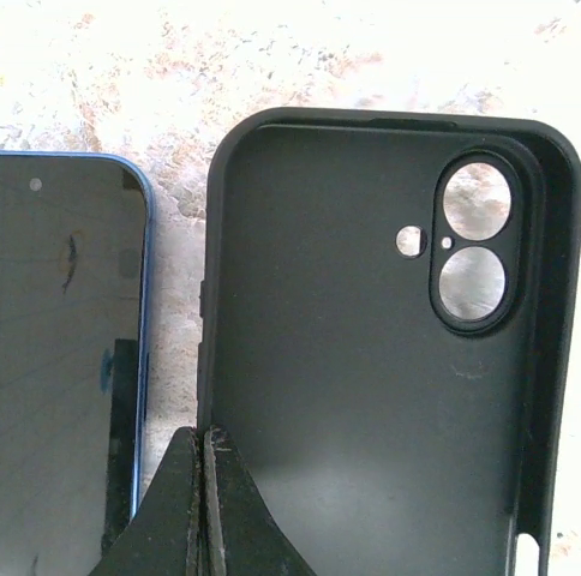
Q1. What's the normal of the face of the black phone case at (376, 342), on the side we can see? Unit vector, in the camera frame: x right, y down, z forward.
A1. (0.19, 0.06, -0.98)

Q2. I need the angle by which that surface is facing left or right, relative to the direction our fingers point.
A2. 0 degrees.

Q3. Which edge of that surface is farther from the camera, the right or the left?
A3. The right edge.

